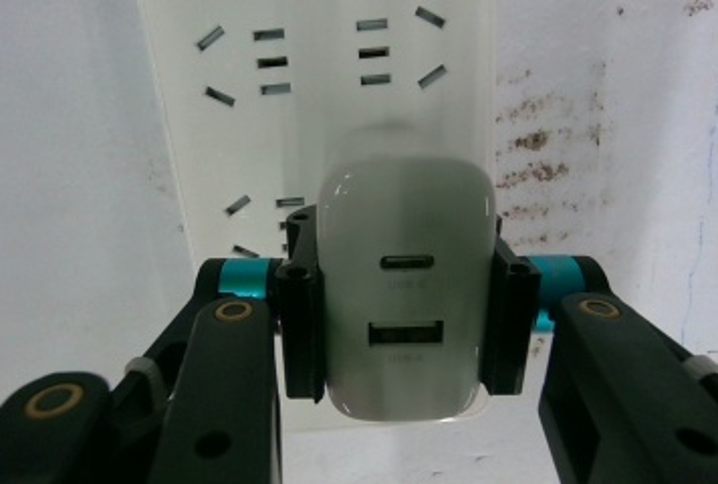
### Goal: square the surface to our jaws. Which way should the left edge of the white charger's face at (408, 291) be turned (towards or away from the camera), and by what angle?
0°

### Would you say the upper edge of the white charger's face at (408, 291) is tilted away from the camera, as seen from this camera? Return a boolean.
False

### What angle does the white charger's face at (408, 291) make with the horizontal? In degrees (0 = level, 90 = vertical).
6°

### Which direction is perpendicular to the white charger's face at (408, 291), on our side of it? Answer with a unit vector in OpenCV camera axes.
x=0.04, y=0.21, z=-0.98

